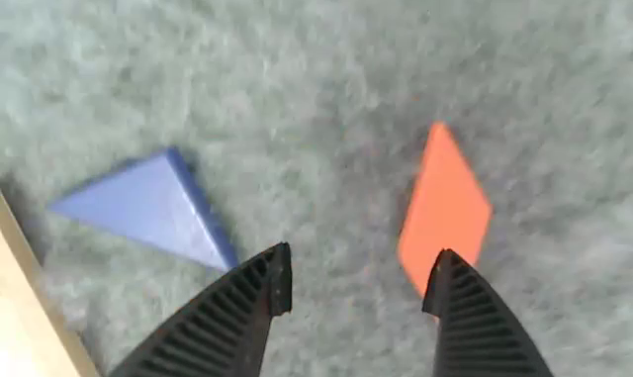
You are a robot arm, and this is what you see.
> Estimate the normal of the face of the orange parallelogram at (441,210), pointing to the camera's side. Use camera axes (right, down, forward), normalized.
x=0.33, y=0.10, z=-0.94
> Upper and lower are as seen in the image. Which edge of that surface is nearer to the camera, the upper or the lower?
upper
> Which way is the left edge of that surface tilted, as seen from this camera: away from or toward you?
toward
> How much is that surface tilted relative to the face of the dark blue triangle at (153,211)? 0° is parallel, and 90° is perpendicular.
21°
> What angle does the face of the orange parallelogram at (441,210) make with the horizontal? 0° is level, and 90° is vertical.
19°
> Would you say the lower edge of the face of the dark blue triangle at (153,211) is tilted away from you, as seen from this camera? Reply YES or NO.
YES
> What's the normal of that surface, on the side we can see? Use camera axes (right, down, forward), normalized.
x=-0.02, y=0.18, z=-0.98
